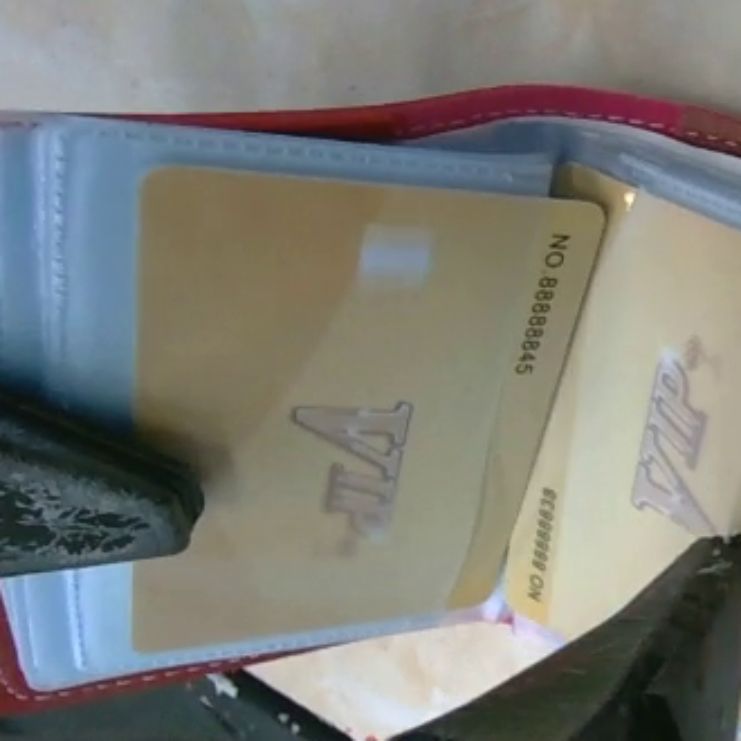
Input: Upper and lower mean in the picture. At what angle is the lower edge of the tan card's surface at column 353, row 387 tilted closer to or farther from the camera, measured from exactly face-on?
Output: 36° farther from the camera.
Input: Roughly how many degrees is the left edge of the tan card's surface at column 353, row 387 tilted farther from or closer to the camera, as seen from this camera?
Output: 21° closer to the camera.
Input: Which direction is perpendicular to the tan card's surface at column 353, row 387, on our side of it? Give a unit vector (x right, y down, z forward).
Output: x=0.31, y=0.55, z=-0.78
